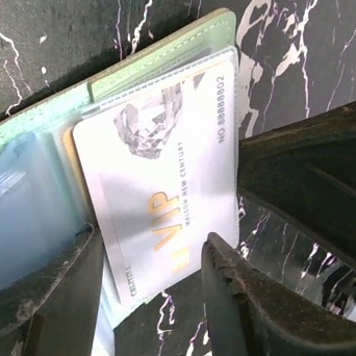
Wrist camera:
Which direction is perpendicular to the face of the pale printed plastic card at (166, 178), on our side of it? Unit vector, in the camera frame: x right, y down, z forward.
x=0.58, y=0.46, z=-0.67

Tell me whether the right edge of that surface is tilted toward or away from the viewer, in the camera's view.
away

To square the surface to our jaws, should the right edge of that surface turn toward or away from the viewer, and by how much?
turn it 33° toward the viewer

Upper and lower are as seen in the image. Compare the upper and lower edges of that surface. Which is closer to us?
upper

